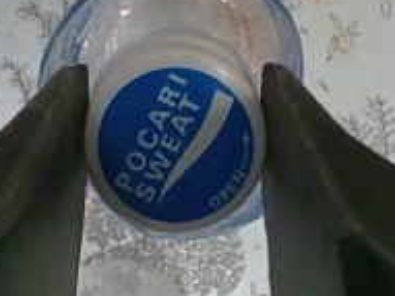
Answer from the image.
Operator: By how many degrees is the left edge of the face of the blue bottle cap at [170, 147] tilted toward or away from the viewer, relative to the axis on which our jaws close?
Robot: Toward by 1°
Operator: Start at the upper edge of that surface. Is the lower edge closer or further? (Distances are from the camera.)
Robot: Further
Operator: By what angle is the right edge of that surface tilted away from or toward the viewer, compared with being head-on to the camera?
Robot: 0°
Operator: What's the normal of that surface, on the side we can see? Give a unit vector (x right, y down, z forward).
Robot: x=0.03, y=0.27, z=-0.96
